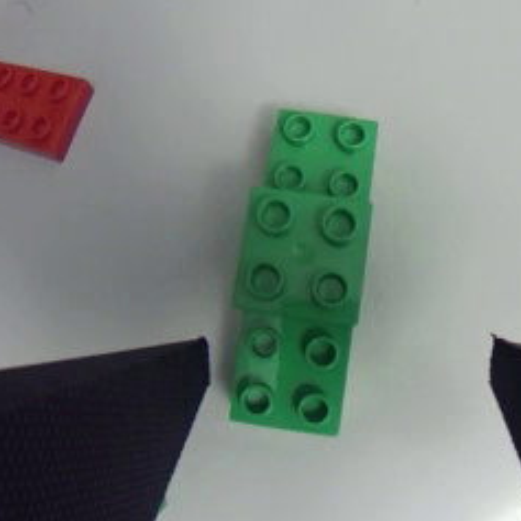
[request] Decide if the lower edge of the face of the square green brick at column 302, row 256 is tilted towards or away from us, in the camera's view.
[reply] Towards us.
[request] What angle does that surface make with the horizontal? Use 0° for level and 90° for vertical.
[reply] 1 deg.
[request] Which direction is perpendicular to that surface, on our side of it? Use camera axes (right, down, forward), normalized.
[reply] [-0.13, -0.14, -0.98]
